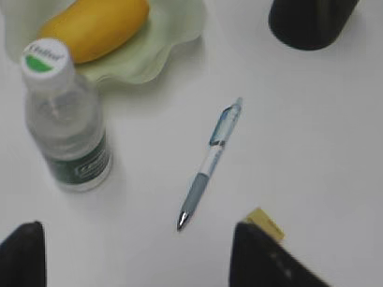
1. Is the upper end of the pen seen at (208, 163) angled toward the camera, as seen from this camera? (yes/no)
No.
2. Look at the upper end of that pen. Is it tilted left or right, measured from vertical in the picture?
Right.
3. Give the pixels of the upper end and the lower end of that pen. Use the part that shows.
(238, 97) and (178, 230)
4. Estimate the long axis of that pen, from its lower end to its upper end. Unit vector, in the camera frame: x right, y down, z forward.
[0.39, -0.82, 0.42]
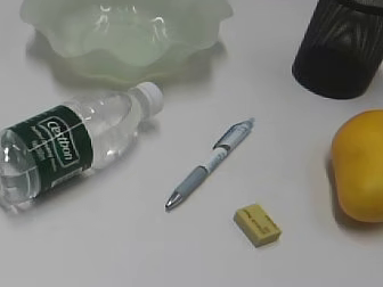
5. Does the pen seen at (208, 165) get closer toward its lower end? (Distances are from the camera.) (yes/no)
Yes.
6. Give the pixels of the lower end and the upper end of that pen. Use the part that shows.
(166, 210) and (252, 117)
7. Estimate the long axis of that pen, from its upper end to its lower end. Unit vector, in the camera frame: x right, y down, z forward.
[-0.50, 0.51, -0.70]
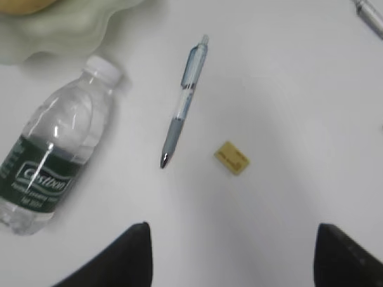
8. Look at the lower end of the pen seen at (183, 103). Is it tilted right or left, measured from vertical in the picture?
Left.
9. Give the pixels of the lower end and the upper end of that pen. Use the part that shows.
(163, 168) and (204, 34)
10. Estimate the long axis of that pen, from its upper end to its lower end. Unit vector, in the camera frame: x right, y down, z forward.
[-0.29, 0.96, -0.01]
